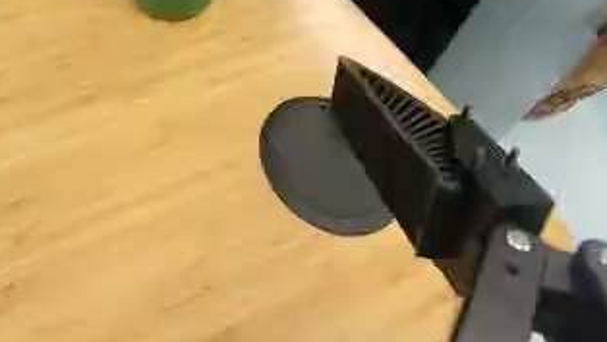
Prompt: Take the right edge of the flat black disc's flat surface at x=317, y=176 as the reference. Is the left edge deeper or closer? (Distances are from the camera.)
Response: Closer

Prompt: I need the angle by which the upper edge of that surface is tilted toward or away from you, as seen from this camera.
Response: Away by 25°

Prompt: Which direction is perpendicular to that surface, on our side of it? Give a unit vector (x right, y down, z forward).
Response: (0.29, -0.41, -0.86)

